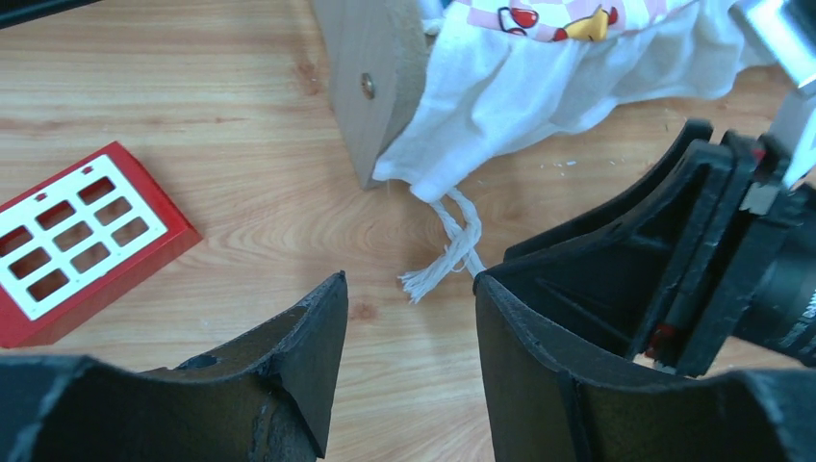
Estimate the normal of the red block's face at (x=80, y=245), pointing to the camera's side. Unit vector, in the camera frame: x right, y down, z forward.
x=0.23, y=-0.19, z=-0.95

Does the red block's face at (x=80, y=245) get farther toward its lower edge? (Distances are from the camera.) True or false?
false

